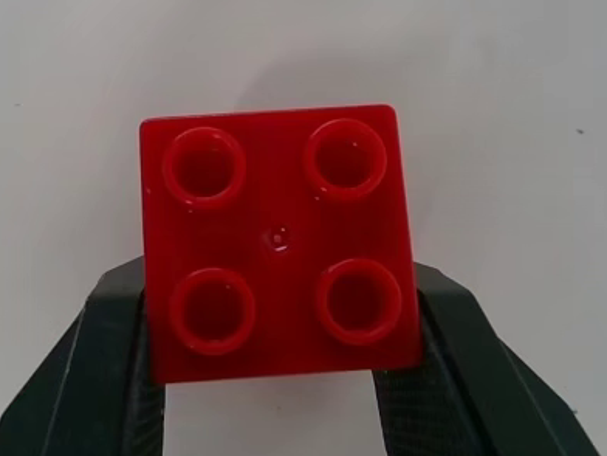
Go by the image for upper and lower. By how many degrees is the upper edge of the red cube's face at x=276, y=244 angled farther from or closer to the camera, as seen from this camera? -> farther by 5°
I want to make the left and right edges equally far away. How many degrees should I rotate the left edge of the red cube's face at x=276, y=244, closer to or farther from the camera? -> turn it farther from the camera by 3°
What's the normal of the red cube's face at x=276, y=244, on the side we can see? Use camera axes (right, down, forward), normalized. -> x=0.10, y=-0.12, z=-0.99
